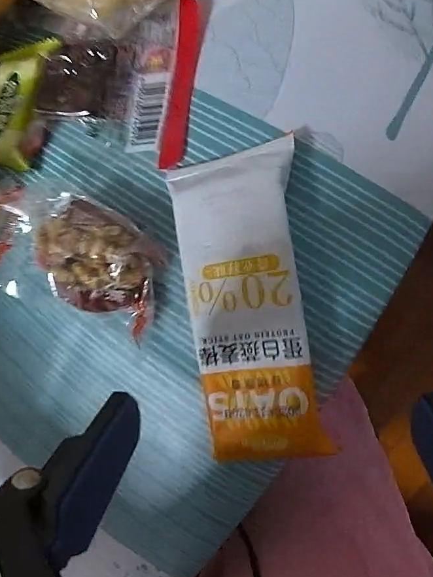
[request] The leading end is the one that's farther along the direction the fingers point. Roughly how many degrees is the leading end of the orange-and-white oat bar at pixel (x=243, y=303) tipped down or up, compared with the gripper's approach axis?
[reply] 74 degrees up
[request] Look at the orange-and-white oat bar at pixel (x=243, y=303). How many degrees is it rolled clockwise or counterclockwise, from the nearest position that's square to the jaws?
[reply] 8 degrees counterclockwise
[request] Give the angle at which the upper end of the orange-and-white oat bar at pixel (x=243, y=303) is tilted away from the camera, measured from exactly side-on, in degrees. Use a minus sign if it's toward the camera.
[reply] 0
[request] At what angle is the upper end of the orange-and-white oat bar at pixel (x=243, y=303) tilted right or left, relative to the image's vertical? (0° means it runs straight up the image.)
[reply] 7 degrees left
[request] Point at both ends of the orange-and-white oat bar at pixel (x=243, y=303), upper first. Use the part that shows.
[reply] (x=224, y=141) and (x=265, y=464)
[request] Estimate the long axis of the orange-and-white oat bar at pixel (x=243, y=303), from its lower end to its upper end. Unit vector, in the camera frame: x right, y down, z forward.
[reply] (-0.12, -0.99, 0.04)
